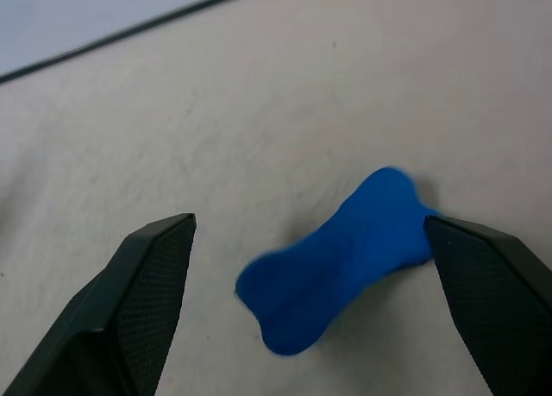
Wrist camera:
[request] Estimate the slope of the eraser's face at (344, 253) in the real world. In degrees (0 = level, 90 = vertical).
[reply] 10 deg.
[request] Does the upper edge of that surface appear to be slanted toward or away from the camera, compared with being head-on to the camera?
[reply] Away from the camera.
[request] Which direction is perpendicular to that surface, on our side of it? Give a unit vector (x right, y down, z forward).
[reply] x=-0.28, y=-0.54, z=-0.80
